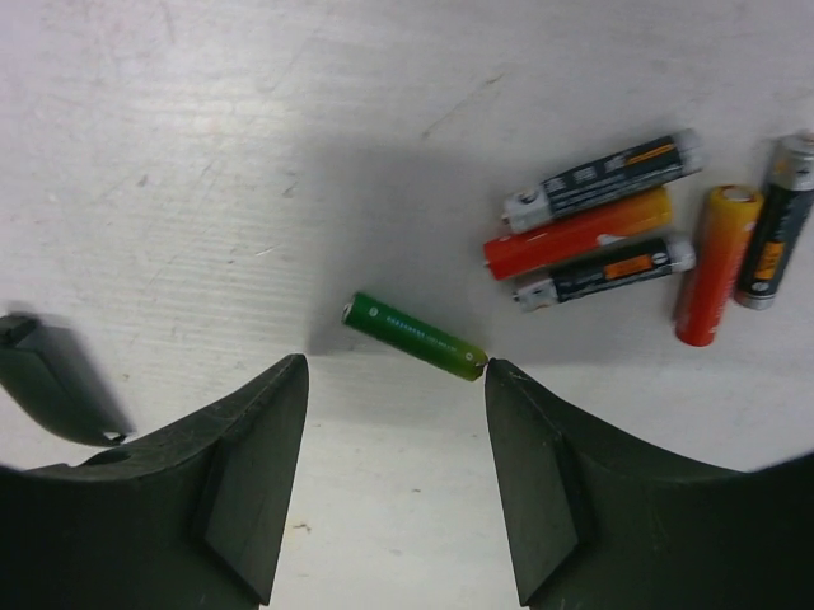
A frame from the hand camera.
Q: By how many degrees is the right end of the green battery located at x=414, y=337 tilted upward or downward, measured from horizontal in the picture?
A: Downward by 26 deg.
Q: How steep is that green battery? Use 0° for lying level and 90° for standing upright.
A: 5 deg.
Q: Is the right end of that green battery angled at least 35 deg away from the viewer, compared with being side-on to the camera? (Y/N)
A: N
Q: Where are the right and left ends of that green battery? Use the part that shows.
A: x=483, y=372 and x=346, y=304
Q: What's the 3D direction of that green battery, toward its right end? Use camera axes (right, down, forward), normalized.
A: x=0.87, y=0.45, z=0.20
